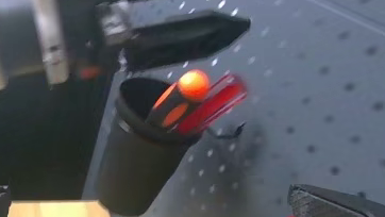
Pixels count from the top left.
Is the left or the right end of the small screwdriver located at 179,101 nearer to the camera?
the right end

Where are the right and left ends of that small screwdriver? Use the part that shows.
206,74 and 152,126

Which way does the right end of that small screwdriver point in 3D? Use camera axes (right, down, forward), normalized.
x=0.65, y=-0.59, z=-0.48

